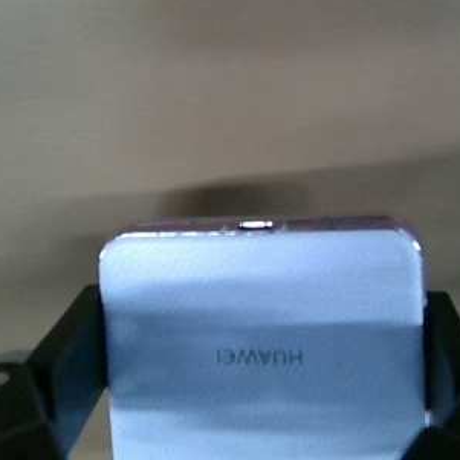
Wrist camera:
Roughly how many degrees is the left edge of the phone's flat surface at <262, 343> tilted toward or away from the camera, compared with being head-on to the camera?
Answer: 8° away.
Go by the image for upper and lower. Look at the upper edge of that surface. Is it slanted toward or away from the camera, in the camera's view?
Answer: Toward.
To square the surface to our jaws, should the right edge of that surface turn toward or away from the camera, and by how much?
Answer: Turn it 3° away from the camera.
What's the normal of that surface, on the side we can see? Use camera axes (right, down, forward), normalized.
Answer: (-0.18, 0.26, -0.95)
